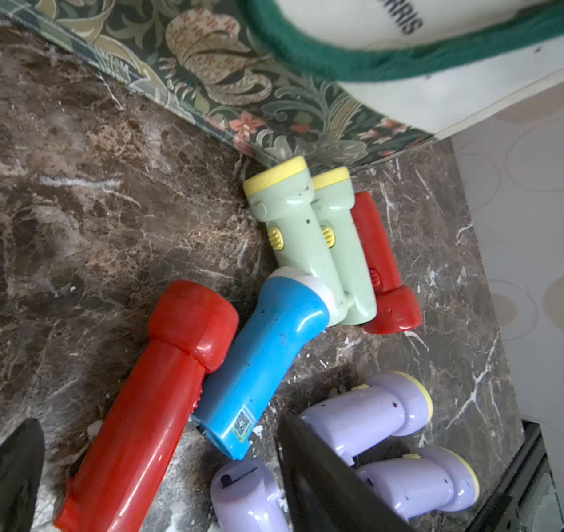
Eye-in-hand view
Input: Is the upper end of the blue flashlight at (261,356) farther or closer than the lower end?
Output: farther
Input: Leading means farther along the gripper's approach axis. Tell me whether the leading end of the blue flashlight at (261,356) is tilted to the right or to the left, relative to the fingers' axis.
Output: right
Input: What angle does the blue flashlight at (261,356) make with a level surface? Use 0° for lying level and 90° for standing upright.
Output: 7 degrees
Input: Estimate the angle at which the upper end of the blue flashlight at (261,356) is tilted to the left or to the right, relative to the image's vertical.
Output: right by 30 degrees
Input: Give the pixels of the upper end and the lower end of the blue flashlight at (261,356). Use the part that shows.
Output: (309,273) and (211,441)
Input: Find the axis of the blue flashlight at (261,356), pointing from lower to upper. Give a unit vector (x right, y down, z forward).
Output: (0.44, -0.70, 0.56)
